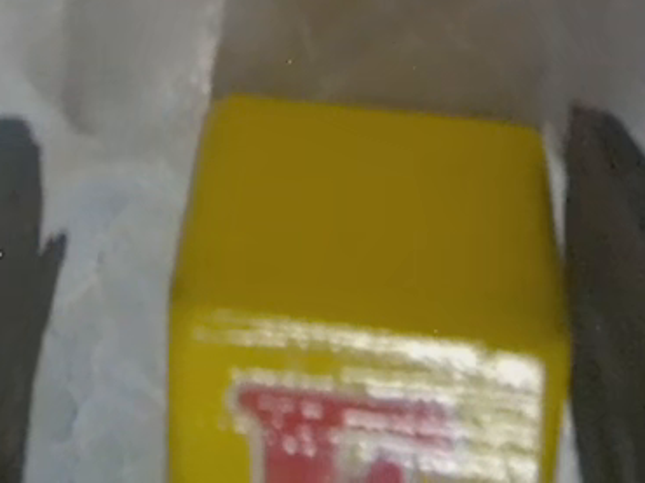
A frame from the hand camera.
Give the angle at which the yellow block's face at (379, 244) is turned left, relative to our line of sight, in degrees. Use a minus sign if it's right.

-4

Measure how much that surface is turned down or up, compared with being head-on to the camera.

27 degrees up

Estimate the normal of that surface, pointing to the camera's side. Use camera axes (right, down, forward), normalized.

x=0.03, y=-0.45, z=-0.89

